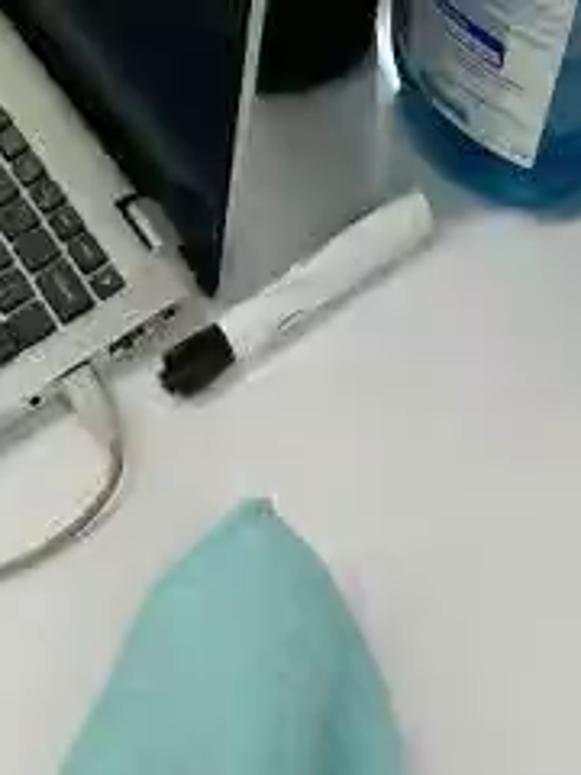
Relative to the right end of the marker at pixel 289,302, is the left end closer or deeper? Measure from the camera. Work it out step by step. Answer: Ends: left 163,385; right 430,210
Axis, right to left (right, down, forward): (-0.83, 0.48, -0.28)
Result: closer
